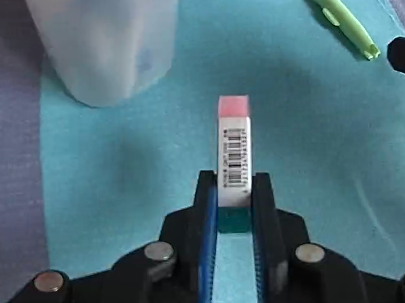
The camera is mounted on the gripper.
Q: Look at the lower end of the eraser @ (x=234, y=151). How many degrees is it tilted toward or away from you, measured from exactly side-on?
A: 14° toward
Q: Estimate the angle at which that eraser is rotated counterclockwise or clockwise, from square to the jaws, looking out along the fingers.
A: 2° CCW
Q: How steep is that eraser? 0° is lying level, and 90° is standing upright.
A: 7°
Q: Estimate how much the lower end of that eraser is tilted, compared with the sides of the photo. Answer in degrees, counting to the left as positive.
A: -1
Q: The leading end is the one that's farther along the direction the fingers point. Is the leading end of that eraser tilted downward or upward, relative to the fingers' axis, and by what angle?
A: 52° up
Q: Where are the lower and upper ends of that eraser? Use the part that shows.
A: (x=235, y=208) and (x=233, y=95)
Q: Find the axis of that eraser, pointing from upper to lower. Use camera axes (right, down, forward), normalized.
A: (-0.01, 0.97, -0.24)
